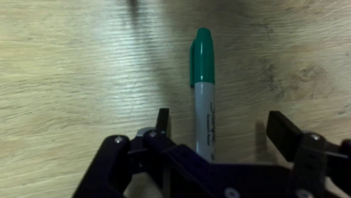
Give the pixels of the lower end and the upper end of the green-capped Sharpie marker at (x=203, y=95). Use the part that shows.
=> (x=206, y=162) and (x=201, y=28)
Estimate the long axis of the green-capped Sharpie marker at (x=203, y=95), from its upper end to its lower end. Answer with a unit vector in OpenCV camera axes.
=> [0.01, 0.98, -0.20]
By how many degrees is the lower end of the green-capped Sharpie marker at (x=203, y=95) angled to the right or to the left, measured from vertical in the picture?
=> right by 2°
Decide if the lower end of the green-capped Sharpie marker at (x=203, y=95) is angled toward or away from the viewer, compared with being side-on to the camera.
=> toward
